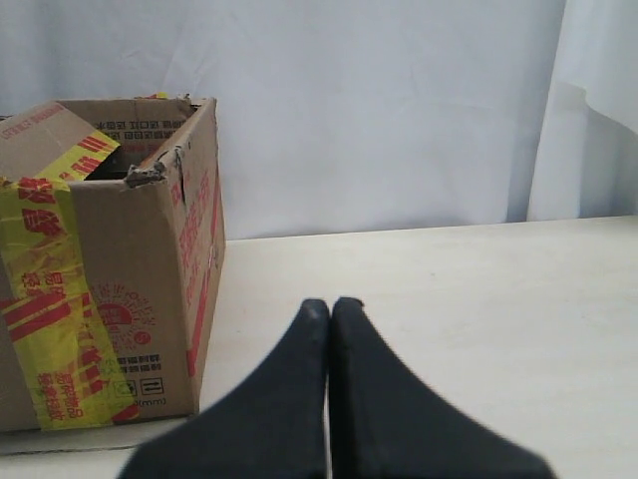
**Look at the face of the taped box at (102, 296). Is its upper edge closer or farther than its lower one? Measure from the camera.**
closer

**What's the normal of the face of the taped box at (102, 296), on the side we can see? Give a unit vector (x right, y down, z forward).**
x=0.16, y=0.45, z=-0.88

